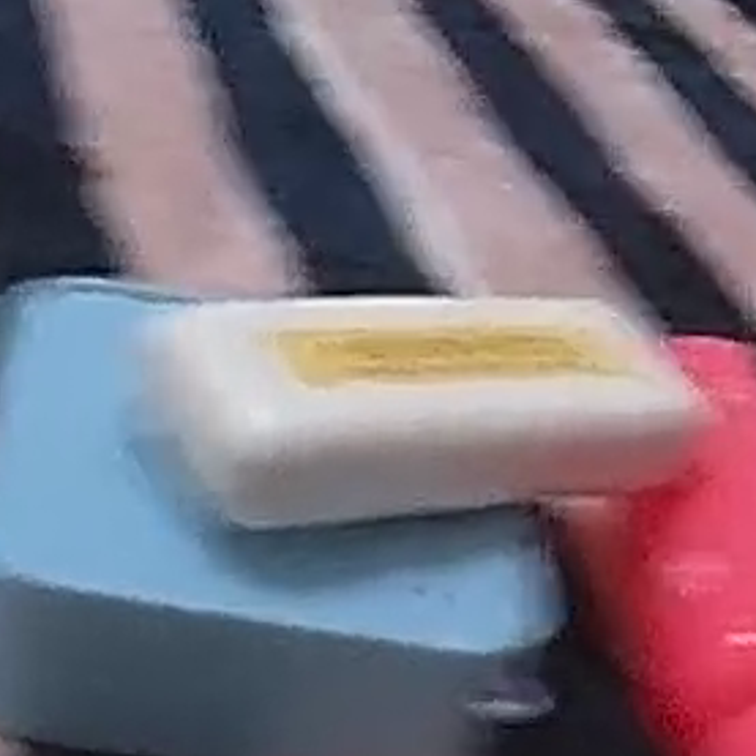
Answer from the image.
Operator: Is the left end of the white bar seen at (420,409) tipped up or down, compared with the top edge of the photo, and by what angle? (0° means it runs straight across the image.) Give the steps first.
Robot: Ends: left (142,416); right (697,410)
Result: down by 1 deg
